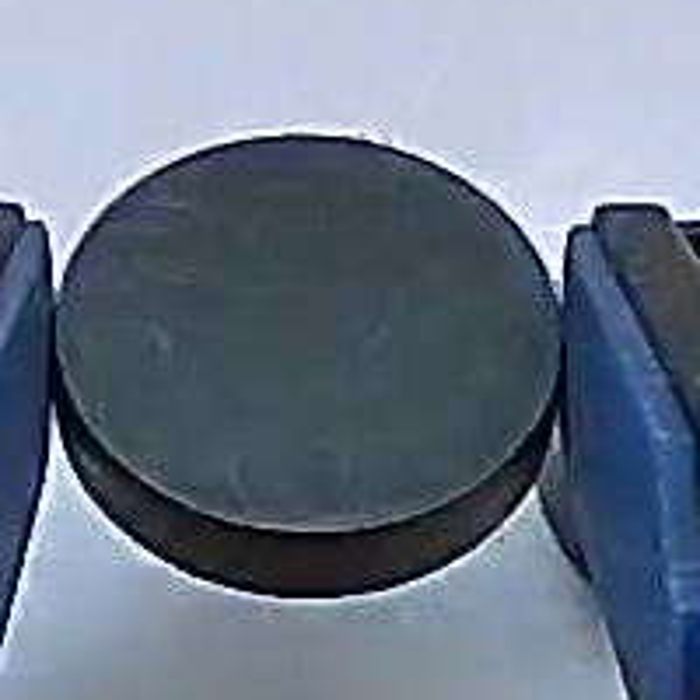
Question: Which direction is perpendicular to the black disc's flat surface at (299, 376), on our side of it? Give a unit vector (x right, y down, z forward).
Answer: [0.02, -0.58, -0.82]

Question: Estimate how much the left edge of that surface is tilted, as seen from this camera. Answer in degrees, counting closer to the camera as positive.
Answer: 0

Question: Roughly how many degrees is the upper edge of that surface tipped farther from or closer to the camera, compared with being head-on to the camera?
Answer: Farther from the camera by 35 deg.

